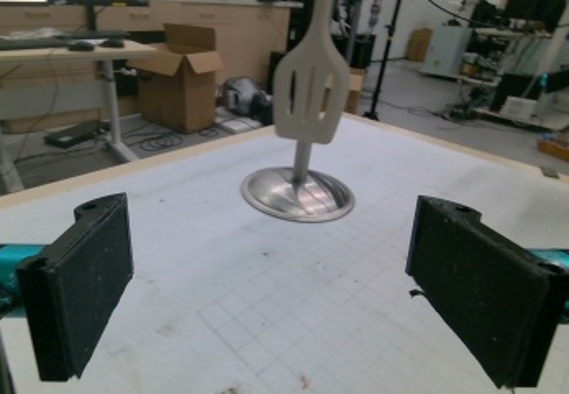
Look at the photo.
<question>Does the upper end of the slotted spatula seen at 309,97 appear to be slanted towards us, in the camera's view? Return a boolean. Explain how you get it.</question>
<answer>Ends: upper 322,0; lower 297,181
Axis, lower to upper (right, down, forward): x=0.11, y=-0.86, z=-0.50
Result: True</answer>
